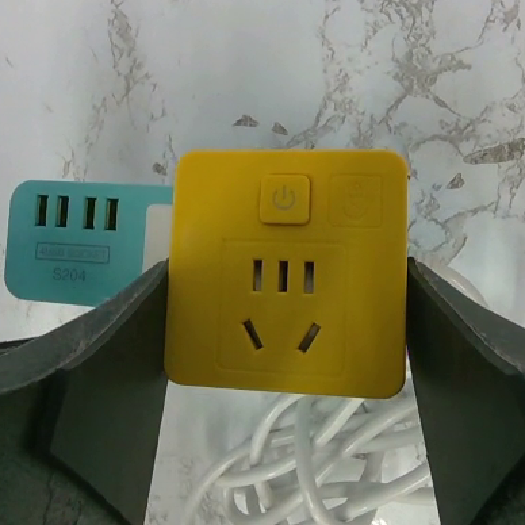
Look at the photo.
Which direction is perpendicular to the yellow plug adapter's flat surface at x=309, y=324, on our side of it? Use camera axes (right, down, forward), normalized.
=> [-0.16, -0.06, -0.99]
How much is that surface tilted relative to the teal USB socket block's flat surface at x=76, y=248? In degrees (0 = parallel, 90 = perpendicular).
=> 8 degrees
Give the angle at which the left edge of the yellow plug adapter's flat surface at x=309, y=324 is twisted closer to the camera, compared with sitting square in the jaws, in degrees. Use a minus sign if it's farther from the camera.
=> -6
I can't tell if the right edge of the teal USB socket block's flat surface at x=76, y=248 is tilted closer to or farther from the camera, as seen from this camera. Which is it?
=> Closer to the camera
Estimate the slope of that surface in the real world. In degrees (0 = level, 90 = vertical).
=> 15 degrees
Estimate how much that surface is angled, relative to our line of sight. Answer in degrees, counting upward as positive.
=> -1
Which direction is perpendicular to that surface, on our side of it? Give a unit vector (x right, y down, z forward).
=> [-0.26, 0.04, -0.97]
